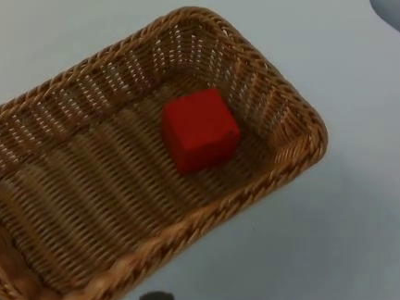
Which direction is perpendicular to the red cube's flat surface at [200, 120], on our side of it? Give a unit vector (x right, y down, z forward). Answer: x=0.11, y=-0.49, z=-0.86
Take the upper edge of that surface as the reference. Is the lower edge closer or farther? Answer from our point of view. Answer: closer
